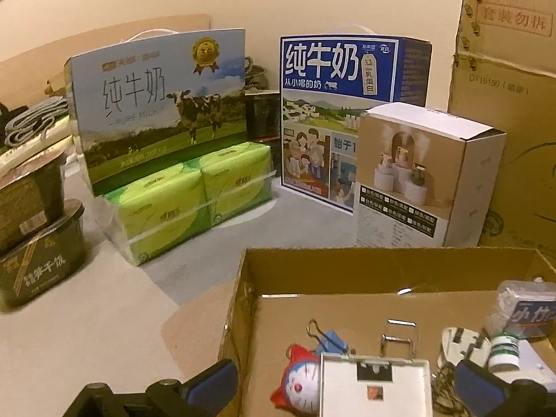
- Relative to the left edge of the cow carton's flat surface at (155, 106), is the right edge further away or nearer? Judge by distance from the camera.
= further away
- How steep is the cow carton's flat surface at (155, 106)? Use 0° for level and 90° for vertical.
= 90°
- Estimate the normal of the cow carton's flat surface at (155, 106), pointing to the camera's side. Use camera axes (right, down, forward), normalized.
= (0.65, 0.31, -0.69)
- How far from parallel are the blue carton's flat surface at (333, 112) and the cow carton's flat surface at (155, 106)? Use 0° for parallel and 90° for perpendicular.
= 88°
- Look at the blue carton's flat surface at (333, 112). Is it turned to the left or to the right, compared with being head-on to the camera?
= left
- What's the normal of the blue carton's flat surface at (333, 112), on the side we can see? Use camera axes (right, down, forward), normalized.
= (-0.74, 0.34, -0.59)
